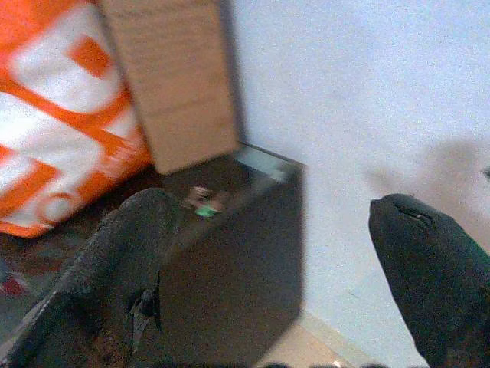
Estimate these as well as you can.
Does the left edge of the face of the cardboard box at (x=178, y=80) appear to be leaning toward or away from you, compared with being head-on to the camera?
toward

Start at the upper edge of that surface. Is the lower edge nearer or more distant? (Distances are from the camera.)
more distant

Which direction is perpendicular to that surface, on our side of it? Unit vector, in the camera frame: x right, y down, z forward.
[0.48, 0.43, -0.76]

